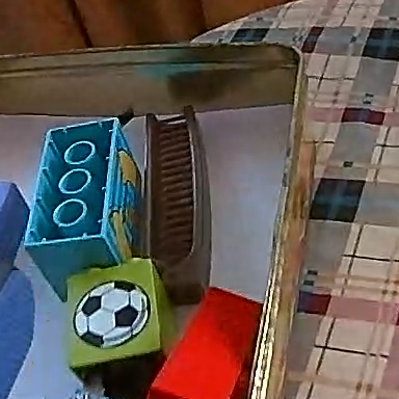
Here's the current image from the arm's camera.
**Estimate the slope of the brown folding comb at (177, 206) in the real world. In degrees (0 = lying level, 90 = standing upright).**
3°

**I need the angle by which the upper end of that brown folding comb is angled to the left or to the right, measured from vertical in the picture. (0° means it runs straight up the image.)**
Left by 2°

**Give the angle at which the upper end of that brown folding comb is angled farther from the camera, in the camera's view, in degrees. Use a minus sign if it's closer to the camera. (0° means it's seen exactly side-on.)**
44

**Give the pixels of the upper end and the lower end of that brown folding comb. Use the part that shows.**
(173, 108) and (181, 303)

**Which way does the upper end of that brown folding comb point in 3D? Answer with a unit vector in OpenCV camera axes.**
x=-0.05, y=-0.73, z=0.68

